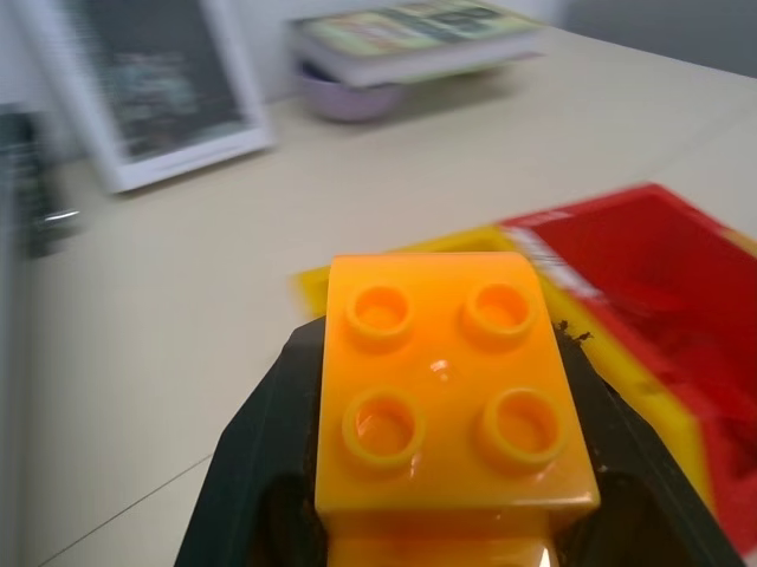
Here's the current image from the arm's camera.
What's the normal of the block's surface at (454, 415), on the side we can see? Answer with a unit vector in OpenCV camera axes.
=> [-0.01, -0.53, -0.85]
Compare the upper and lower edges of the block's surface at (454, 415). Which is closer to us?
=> lower
